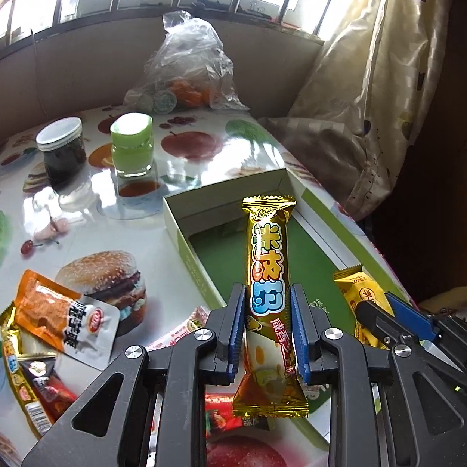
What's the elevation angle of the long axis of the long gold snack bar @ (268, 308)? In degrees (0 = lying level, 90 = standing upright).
8°
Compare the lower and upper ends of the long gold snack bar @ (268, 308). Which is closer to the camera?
Lower
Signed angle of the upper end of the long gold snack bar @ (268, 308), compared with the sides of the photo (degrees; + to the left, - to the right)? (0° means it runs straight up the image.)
1
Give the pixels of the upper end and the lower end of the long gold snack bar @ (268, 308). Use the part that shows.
(265, 196) and (270, 417)
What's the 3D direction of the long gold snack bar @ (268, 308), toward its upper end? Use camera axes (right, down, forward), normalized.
x=0.05, y=-0.85, z=0.52
